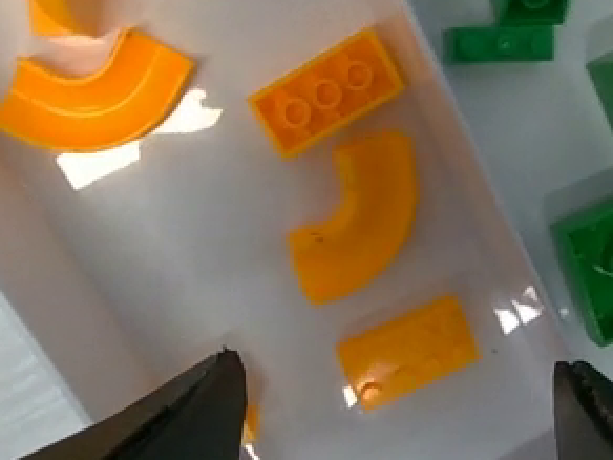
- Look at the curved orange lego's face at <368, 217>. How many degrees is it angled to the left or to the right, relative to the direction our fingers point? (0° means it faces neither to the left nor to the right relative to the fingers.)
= 8 degrees to the right.
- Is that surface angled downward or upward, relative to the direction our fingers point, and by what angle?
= 37 degrees upward.
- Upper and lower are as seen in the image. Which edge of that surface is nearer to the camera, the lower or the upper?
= The upper edge.
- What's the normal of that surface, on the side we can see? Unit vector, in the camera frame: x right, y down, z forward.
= (-0.05, 0.18, -0.98)
